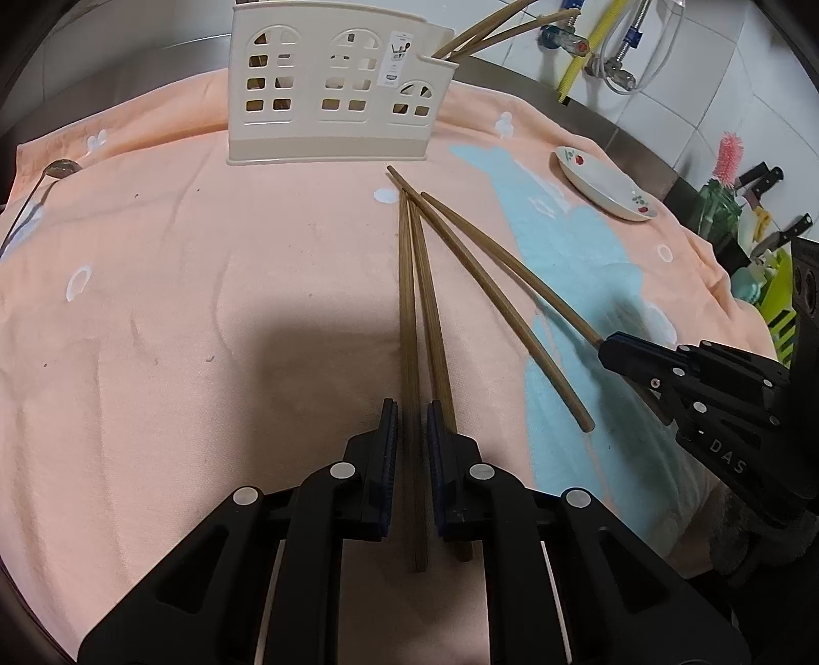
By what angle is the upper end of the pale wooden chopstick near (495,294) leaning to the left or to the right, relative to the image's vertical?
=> left by 38°
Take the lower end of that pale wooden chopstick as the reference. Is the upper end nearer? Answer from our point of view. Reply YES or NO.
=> NO
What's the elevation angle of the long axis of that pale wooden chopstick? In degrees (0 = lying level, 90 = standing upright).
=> 0°
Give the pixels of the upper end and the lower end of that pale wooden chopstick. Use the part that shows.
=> (387,167) and (590,431)
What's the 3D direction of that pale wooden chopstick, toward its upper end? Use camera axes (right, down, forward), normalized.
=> (-0.47, -0.79, 0.41)
